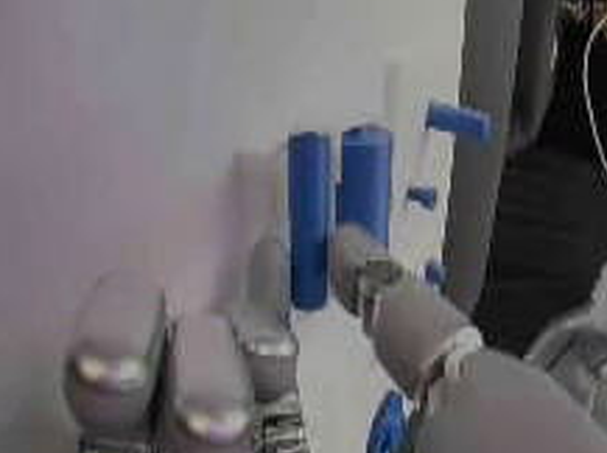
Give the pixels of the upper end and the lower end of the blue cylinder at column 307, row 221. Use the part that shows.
column 308, row 132 and column 306, row 308
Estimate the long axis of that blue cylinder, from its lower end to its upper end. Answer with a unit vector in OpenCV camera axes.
(0.01, -0.98, -0.22)
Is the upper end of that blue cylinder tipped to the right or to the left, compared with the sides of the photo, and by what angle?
to the right by 1 deg
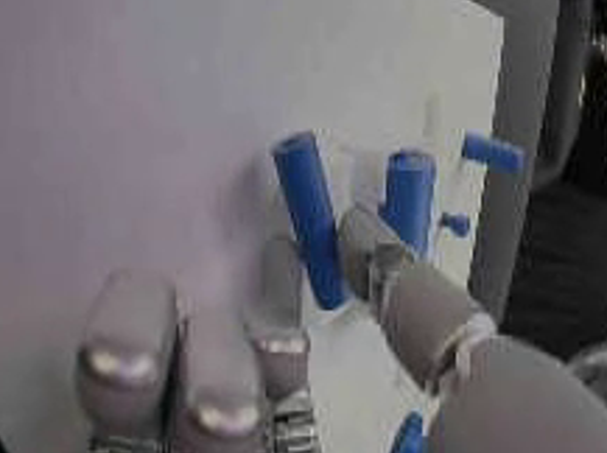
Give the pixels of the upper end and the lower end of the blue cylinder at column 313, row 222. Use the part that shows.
column 294, row 135 and column 332, row 308
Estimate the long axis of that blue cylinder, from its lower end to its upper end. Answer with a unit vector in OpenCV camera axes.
(-0.25, -0.82, -0.52)
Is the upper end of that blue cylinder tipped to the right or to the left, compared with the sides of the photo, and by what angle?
to the left by 13 deg
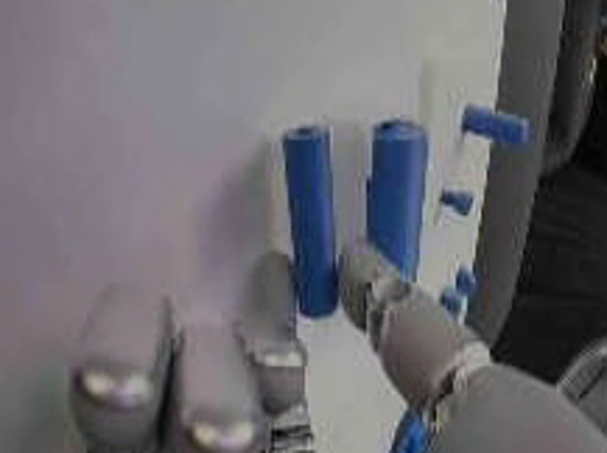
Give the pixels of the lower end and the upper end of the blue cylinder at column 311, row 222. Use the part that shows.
column 319, row 316 and column 304, row 126
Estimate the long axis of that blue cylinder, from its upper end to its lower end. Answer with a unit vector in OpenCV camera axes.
(0.11, 0.92, 0.39)
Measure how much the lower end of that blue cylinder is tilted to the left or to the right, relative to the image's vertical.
to the right by 5 deg
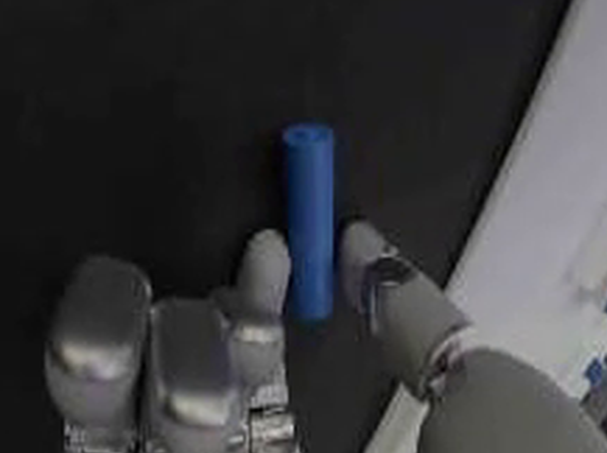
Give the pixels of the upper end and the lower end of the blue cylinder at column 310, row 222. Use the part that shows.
column 307, row 123 and column 314, row 320
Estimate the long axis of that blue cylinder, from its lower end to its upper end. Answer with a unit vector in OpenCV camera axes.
(-0.05, -0.78, -0.62)
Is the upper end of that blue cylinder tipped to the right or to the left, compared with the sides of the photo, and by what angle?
to the left by 2 deg
